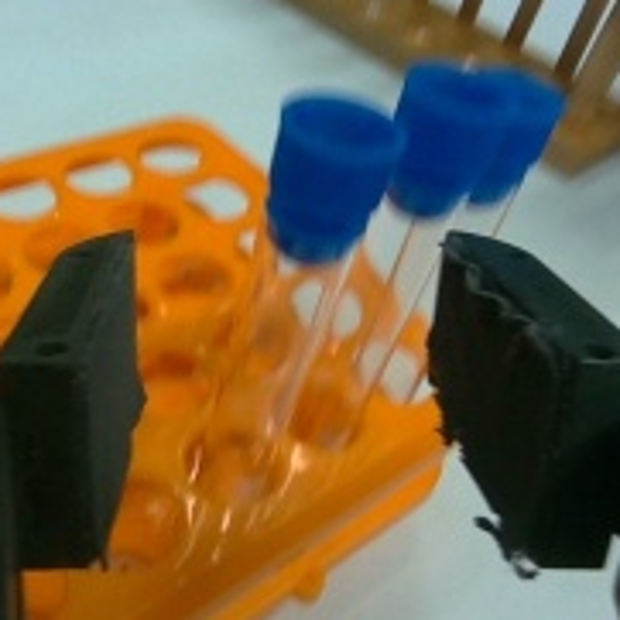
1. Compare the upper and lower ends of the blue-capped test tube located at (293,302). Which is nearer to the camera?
The upper end.
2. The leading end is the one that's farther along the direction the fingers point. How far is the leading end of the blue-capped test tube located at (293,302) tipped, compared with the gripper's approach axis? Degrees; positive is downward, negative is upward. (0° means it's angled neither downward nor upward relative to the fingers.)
62
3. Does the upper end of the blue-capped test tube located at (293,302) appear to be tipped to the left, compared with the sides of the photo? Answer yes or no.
No.
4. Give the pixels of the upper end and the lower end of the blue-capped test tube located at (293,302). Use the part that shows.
(350,100) and (235,506)
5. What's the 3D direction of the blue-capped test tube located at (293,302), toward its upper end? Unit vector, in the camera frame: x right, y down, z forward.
(0.20, -0.65, -0.73)
